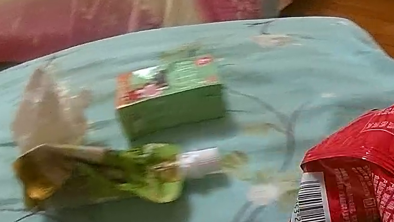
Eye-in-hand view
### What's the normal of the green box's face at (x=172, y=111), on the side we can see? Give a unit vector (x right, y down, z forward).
x=0.18, y=0.46, z=-0.87

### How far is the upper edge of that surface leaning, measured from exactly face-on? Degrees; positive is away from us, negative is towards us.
-27

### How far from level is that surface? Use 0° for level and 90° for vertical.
81°.

